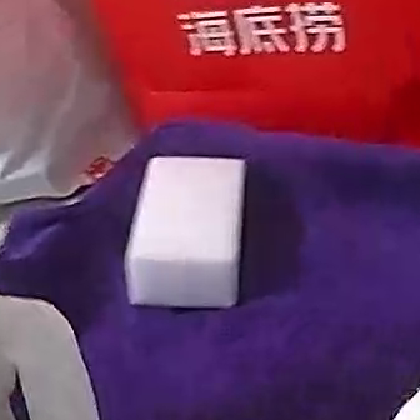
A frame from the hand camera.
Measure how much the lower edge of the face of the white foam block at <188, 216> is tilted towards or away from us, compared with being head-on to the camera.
towards by 50 degrees
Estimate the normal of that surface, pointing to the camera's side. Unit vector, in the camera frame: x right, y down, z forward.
(-0.05, -0.77, -0.64)
